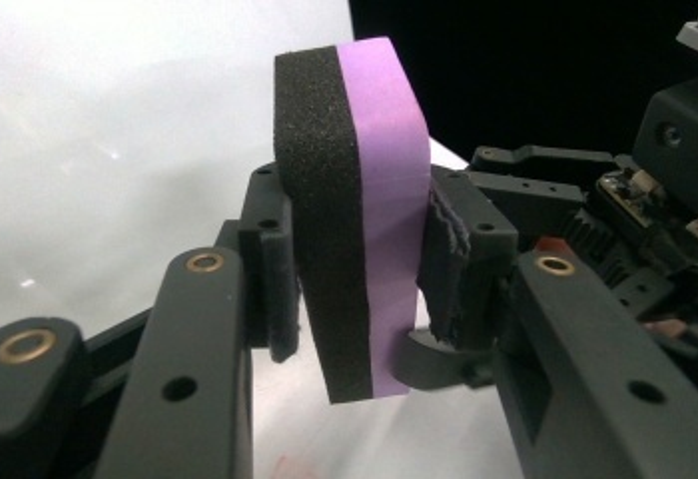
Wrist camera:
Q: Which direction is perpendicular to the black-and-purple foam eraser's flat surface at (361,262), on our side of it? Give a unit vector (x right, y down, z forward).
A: [0.10, 0.55, -0.83]
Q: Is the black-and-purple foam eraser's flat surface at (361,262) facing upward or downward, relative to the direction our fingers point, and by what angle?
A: down by 16°
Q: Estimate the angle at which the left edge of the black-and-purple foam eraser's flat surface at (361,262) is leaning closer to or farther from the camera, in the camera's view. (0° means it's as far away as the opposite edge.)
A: closer by 9°
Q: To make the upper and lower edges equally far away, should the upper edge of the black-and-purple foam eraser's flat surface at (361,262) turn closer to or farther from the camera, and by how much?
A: turn it farther from the camera by 37°
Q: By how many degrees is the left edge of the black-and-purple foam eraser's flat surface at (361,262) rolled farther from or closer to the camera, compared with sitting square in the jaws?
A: closer by 3°
